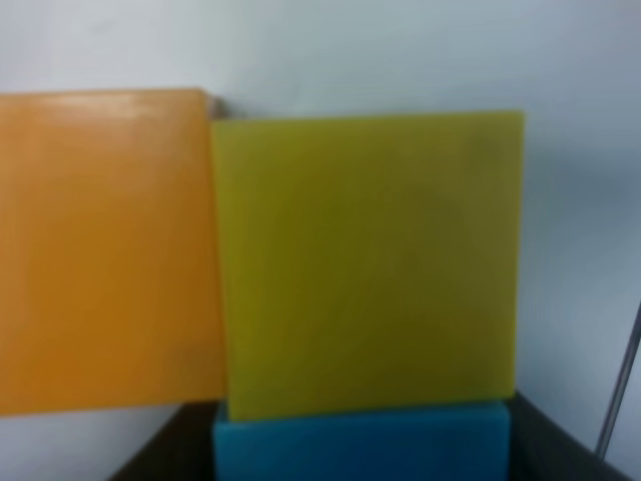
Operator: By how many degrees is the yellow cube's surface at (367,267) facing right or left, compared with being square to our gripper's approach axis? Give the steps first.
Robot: Normal (right, down, forward): x=0.10, y=0.22, z=-0.97
Fingers: x=-0.03, y=-0.39, z=0.92
Result: 4 degrees right
